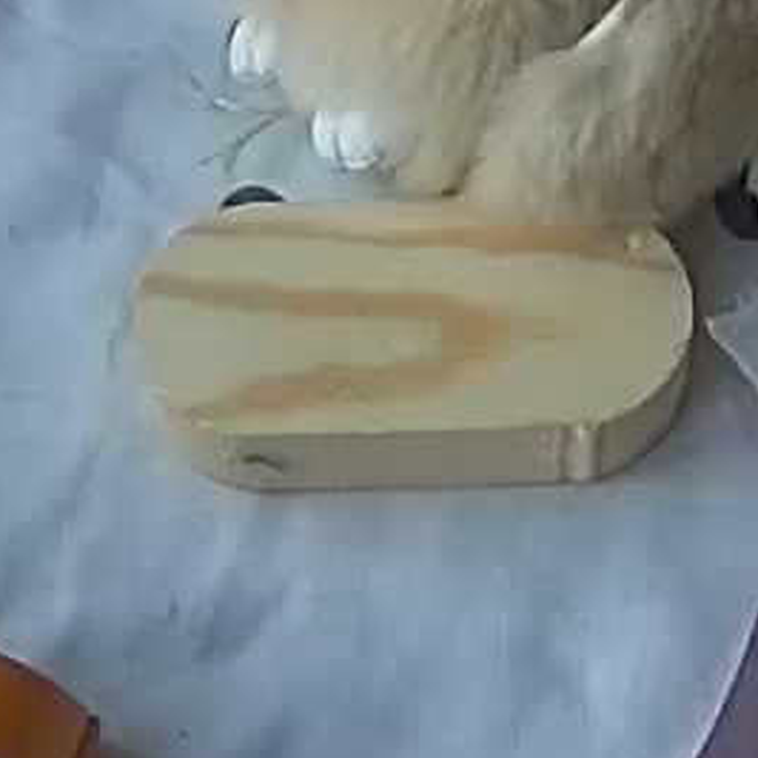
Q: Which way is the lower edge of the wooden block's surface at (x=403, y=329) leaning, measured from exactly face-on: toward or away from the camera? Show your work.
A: Normal (right, down, forward): [-0.06, -0.36, -0.93]
Result: toward the camera
